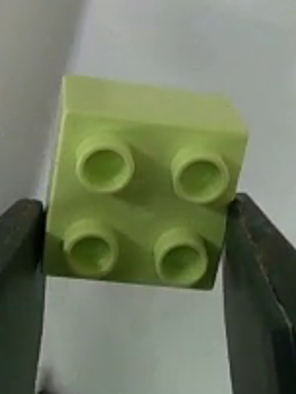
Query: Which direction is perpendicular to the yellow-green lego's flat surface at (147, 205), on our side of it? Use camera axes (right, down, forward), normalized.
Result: (0.07, 0.34, -0.94)
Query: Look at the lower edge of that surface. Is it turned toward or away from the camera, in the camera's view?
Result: Away
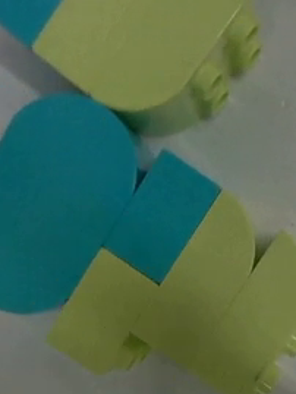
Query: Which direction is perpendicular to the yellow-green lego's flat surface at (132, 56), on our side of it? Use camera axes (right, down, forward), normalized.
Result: (-0.20, -0.09, -0.98)
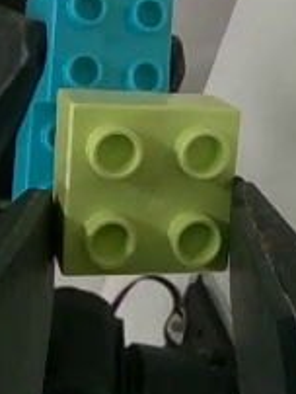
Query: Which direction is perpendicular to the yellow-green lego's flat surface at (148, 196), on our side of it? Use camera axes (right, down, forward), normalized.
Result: (0.13, 0.16, -0.98)
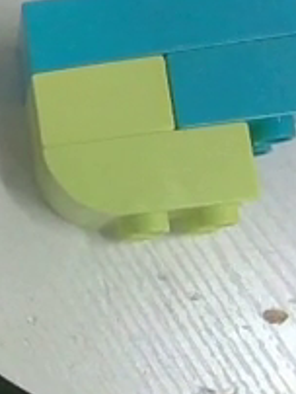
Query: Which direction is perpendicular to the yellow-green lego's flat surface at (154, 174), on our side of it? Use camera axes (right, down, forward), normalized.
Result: (0.20, -0.14, -0.97)
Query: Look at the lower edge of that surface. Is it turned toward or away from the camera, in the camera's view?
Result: Toward
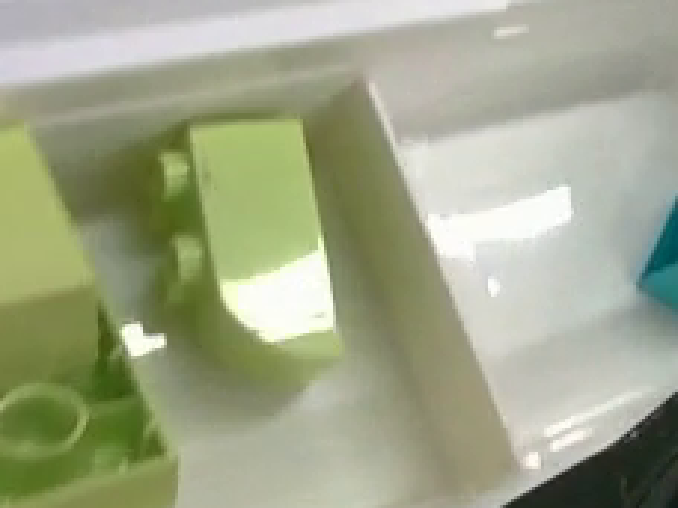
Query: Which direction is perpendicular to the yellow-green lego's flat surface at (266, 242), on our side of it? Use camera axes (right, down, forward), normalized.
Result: (0.26, -0.27, -0.93)
